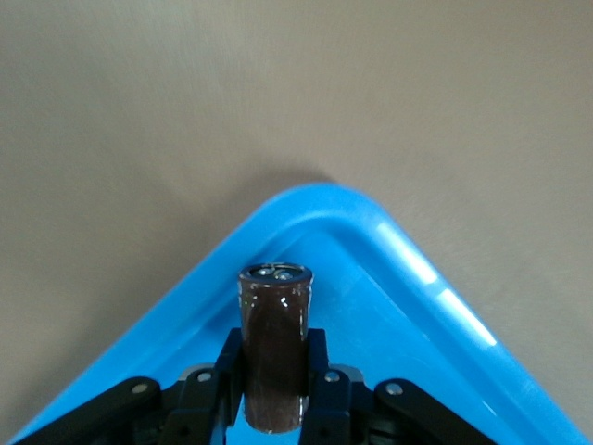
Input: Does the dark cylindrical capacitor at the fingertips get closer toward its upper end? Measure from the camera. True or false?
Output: true
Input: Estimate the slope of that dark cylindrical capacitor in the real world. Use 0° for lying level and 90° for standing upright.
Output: 0 degrees
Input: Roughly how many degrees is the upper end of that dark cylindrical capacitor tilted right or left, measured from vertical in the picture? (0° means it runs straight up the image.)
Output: 2 degrees left
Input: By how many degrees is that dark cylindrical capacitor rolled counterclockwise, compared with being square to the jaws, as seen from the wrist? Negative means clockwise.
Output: 0
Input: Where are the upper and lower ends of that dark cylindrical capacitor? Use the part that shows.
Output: <272, 262> and <278, 433>
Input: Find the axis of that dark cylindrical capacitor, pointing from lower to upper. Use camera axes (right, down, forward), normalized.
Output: x=-0.02, y=-0.99, z=-0.14
